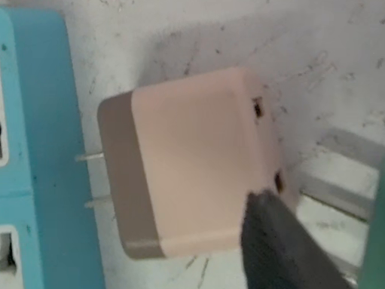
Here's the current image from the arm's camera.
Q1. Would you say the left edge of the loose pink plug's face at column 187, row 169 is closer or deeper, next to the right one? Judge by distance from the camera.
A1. Deeper.

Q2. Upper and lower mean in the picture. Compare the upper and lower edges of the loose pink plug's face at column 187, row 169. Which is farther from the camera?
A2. Lower.

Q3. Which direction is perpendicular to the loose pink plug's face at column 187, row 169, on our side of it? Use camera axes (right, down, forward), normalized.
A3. [-0.31, 0.15, -0.94]

